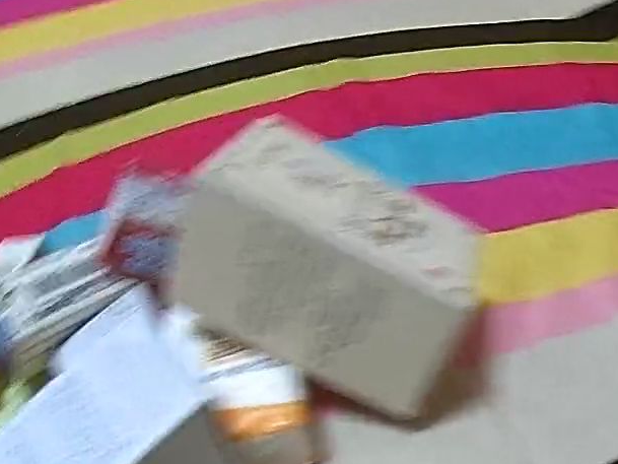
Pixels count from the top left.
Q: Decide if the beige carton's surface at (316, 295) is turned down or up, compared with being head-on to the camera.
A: Down.
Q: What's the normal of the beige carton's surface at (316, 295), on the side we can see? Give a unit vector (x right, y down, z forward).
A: [-0.29, 0.41, -0.86]
